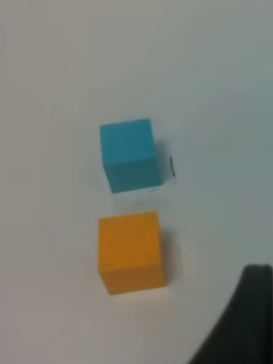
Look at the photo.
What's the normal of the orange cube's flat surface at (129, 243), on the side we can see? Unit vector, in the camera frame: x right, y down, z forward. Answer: x=-0.14, y=-0.57, z=-0.81
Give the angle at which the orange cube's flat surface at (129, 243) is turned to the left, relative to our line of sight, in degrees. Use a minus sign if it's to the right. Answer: 10
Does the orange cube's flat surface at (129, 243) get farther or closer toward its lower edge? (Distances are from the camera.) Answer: Closer.
